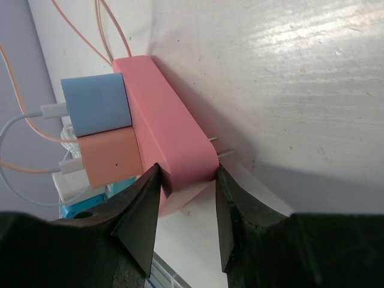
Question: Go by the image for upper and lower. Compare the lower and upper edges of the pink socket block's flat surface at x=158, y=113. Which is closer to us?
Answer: lower

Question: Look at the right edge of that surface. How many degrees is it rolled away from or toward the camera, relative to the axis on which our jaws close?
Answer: away by 3 degrees

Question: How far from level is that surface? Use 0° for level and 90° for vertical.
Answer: 77 degrees

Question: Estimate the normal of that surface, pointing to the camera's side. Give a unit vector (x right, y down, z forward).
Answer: [0.03, -0.66, -0.75]

